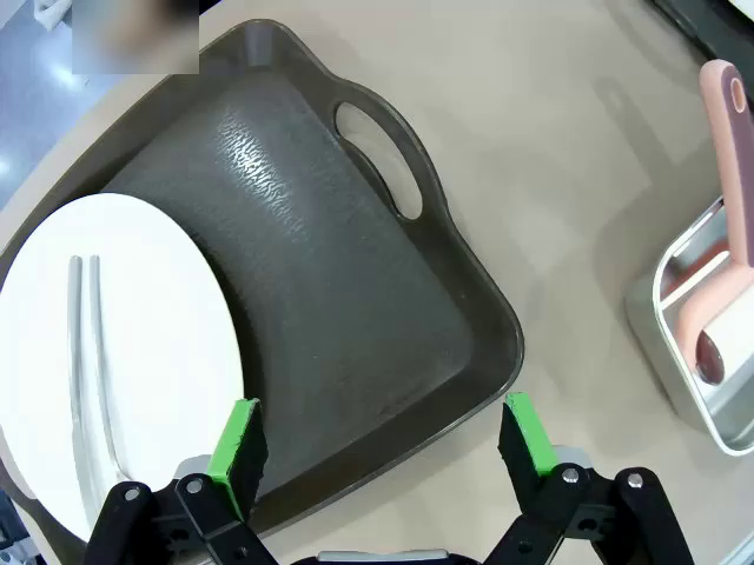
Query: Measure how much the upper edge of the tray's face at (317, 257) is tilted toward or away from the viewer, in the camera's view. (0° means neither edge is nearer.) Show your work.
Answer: Normal (right, down, forward): [-0.11, -0.12, -0.99]
Result: 11 degrees away
